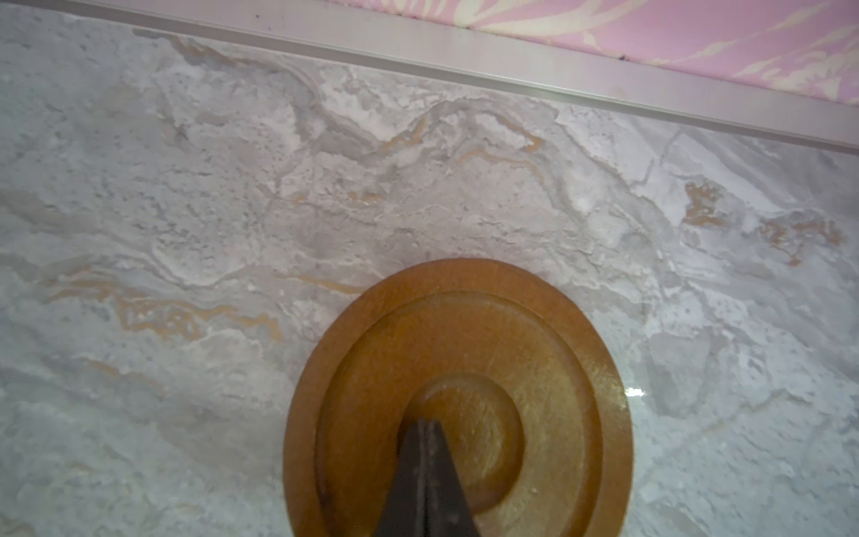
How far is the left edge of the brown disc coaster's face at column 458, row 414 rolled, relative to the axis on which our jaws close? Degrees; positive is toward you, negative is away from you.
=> 3
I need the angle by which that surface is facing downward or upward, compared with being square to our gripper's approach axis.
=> 31 degrees up.
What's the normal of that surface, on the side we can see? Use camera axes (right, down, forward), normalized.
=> [0.06, -0.05, -1.00]
